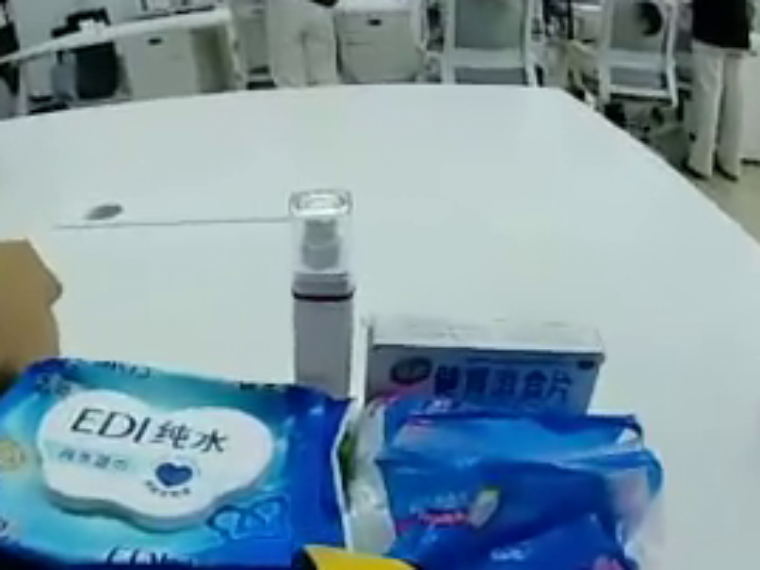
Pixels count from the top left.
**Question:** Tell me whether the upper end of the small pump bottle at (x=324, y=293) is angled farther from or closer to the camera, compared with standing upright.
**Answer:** farther from the camera

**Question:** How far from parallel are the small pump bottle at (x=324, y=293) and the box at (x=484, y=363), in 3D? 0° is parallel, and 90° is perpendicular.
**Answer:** 89°

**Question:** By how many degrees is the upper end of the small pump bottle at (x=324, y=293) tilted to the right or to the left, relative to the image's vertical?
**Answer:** 1° to the right

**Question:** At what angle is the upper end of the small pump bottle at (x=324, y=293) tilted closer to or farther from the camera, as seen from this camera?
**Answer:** 21° closer to the camera

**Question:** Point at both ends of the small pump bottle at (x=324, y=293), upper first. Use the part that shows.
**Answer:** (x=323, y=189) and (x=321, y=396)

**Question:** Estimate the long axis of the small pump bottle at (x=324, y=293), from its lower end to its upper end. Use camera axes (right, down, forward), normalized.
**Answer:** x=0.04, y=-0.94, z=-0.33

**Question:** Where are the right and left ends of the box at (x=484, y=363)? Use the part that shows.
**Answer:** (x=601, y=370) and (x=364, y=355)

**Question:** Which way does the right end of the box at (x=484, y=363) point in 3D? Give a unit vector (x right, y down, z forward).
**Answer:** x=1.00, y=0.05, z=0.02

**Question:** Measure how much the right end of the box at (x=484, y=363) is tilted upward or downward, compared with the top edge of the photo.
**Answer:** 4° downward

